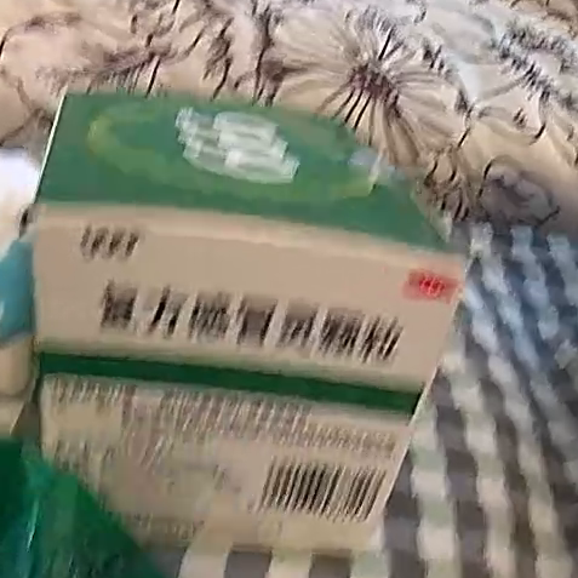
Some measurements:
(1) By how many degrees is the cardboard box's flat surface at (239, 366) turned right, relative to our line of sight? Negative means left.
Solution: 7
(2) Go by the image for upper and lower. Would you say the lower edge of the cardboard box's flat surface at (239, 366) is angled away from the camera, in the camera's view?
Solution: Yes.
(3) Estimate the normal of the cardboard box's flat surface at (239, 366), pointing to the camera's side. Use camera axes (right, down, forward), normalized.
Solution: x=0.16, y=0.46, z=-0.88
